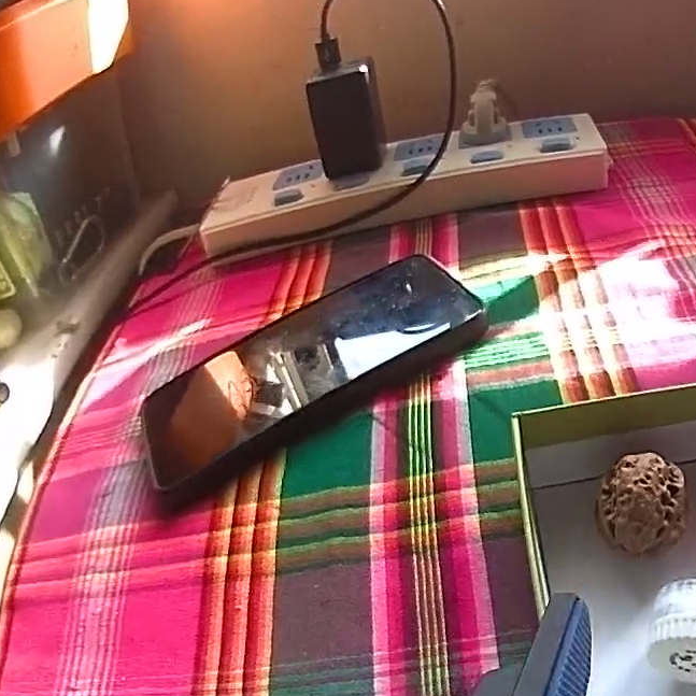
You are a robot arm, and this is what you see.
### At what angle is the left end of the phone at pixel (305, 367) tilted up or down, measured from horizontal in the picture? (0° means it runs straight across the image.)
29° down

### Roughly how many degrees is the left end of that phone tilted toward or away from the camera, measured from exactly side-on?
5° toward

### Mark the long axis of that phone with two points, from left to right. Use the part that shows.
(145, 464) and (474, 282)

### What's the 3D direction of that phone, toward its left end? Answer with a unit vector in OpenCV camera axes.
(-0.89, 0.44, -0.15)

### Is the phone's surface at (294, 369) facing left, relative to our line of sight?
yes

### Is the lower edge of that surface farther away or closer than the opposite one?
closer

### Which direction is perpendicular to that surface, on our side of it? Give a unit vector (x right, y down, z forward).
(-0.29, -0.77, -0.57)

